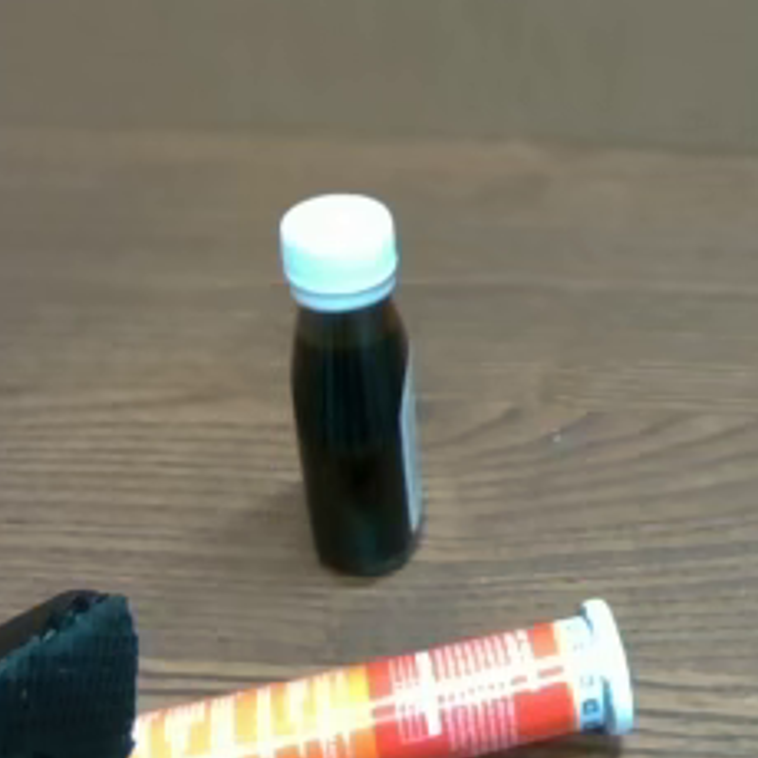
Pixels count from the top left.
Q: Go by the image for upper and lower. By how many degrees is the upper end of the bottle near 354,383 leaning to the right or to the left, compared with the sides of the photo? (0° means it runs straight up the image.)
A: 6 deg to the left
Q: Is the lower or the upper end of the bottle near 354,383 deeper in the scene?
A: the lower end
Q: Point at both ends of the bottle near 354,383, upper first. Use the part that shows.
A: 335,195 and 374,575
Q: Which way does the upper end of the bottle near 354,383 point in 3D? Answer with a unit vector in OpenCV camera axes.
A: (-0.09, -0.87, -0.48)
